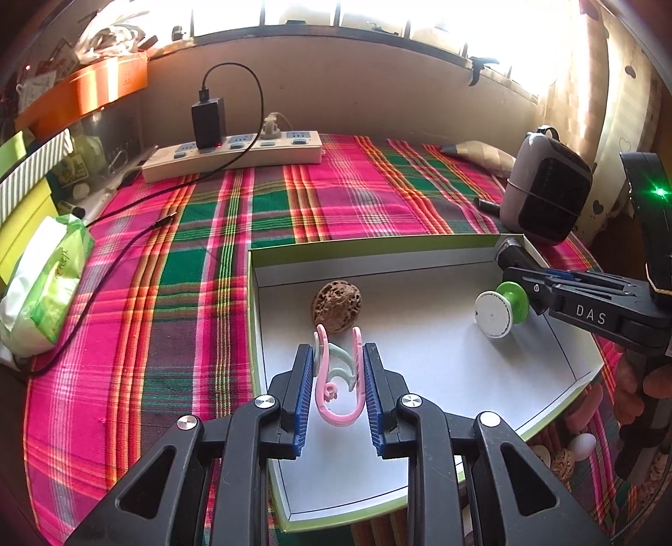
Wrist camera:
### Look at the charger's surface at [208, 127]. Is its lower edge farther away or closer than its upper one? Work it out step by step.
Normal (right, down, forward): (0.23, 0.73, -0.65)
Result: Farther away

